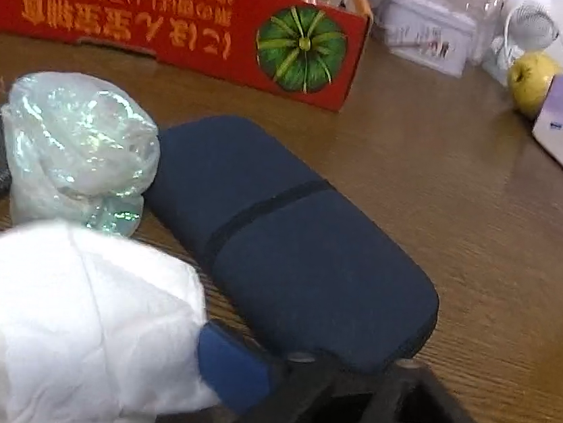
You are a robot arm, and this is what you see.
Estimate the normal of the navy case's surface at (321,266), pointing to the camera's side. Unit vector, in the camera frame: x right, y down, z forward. x=0.25, y=-0.68, z=-0.68
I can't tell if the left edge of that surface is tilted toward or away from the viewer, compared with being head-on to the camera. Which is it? toward
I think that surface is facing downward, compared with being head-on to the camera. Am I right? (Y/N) N
